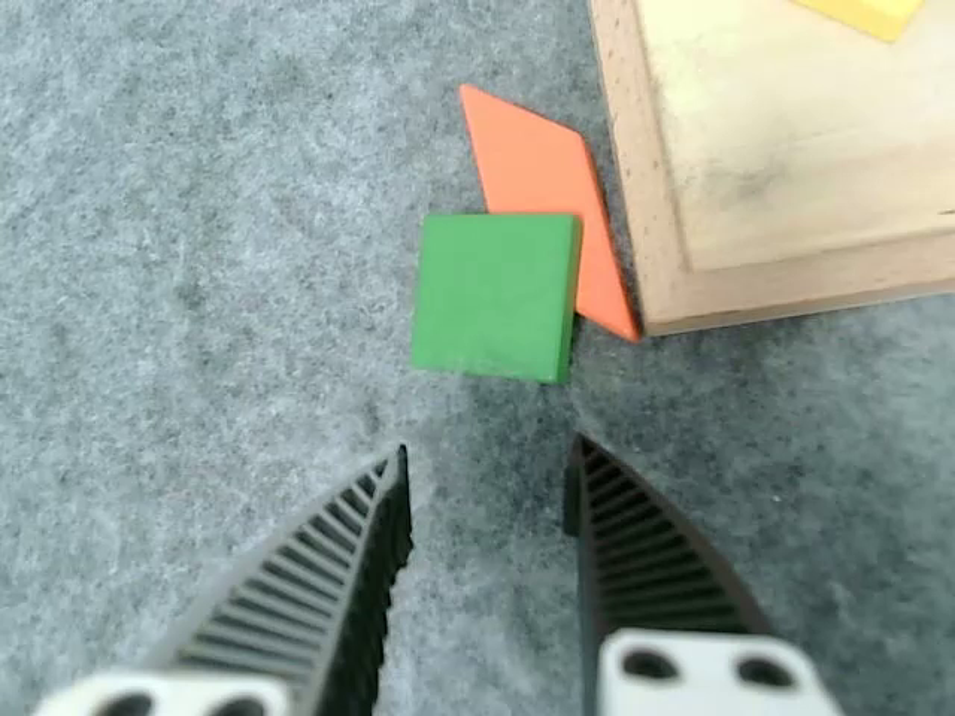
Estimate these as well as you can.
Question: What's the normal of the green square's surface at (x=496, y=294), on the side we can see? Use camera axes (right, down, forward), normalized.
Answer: (-0.22, -0.20, -0.96)

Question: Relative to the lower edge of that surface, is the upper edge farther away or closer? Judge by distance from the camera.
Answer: Farther away.

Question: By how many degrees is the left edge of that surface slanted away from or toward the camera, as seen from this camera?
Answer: 12 degrees away from the camera.

